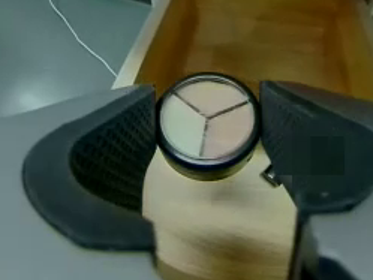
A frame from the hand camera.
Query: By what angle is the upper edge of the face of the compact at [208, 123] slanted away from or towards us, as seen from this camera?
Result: away from us by 6°
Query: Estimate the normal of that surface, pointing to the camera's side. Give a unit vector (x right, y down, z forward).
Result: x=-0.09, y=-0.05, z=-0.99
